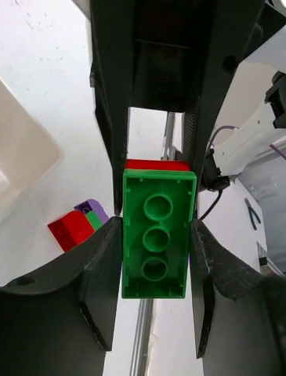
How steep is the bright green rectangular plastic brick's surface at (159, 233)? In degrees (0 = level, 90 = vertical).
66°.

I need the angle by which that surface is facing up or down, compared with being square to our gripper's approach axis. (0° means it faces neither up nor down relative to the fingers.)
Up by 34°.

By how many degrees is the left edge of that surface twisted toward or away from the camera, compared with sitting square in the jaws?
Toward by 4°.

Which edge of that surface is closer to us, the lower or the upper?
Upper.

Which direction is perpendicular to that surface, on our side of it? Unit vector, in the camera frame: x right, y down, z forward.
x=-0.01, y=0.28, z=-0.96

